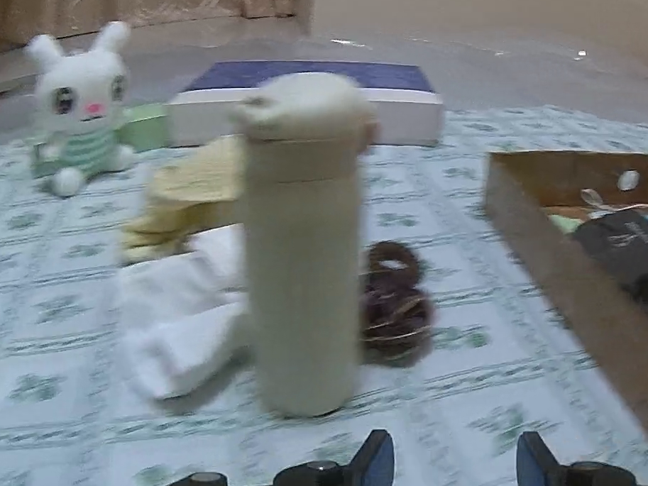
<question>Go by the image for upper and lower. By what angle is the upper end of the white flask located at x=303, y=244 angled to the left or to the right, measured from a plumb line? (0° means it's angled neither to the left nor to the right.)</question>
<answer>To the right by 2°.</answer>
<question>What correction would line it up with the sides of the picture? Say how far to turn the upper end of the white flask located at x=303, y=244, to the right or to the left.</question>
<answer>Turn it to the left by 1°.</answer>
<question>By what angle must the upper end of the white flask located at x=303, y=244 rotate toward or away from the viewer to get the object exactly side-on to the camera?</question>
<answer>Turn it away from the viewer by 30°.</answer>
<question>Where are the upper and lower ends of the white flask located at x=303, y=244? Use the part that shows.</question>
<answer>x=311, y=73 and x=307, y=415</answer>
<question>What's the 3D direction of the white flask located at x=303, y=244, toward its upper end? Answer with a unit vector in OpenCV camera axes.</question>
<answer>x=0.02, y=-0.89, z=-0.45</answer>
